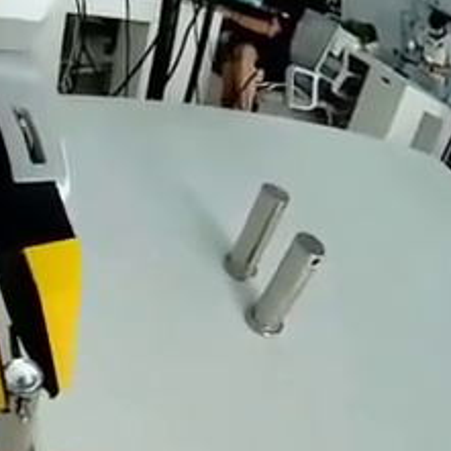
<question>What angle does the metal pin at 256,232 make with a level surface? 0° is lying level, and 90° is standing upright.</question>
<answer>89 deg</answer>
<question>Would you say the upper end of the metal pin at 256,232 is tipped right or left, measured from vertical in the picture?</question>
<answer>right</answer>
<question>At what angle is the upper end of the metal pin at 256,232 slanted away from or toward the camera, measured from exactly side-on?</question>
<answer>toward by 29 deg</answer>
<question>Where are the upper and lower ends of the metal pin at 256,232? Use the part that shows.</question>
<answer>278,186 and 233,277</answer>
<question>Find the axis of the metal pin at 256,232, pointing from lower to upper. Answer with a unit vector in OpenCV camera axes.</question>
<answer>(0.37, -0.79, -0.49)</answer>
